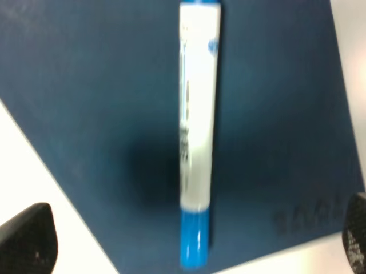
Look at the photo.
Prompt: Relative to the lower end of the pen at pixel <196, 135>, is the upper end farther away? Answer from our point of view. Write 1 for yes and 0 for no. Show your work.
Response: Ends: upper <198, 0>; lower <194, 269>
Axis, lower to upper (right, down, forward): x=0.00, y=-0.92, z=-0.38
Result: 0

